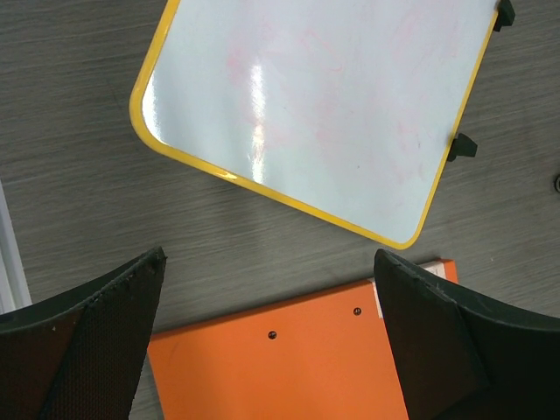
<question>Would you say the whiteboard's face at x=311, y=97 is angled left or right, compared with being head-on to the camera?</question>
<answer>right</answer>
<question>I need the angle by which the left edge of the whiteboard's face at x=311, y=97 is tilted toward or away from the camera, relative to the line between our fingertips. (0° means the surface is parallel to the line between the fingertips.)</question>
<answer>toward the camera by 33°</answer>
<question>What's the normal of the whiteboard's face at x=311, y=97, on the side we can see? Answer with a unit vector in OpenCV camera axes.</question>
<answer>[0.55, 0.16, -0.82]</answer>
